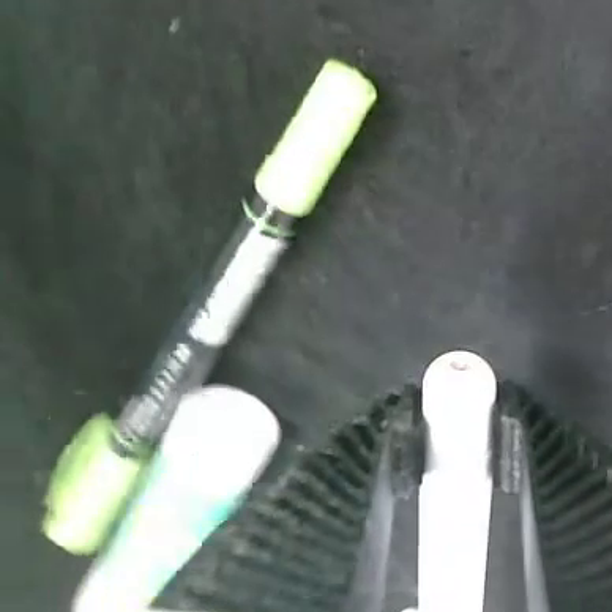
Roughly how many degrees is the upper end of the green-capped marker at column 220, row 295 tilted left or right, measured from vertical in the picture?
right by 33 degrees
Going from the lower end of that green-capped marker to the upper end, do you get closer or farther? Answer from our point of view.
closer
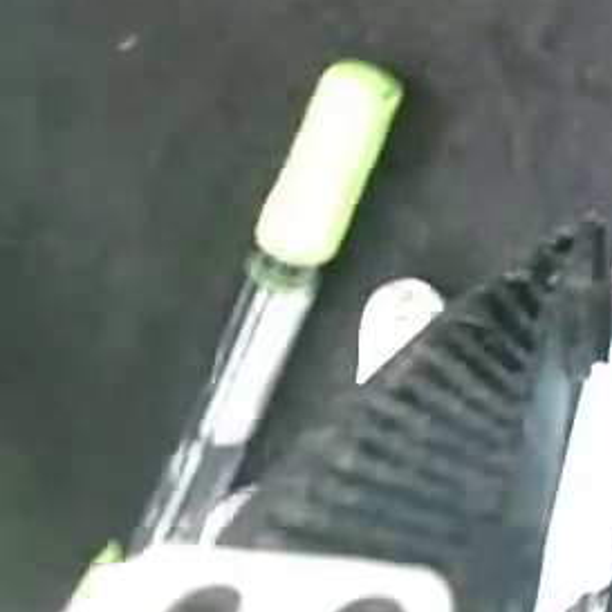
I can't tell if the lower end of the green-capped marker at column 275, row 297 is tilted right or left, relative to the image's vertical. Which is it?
left
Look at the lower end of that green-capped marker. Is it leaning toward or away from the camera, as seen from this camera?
away from the camera
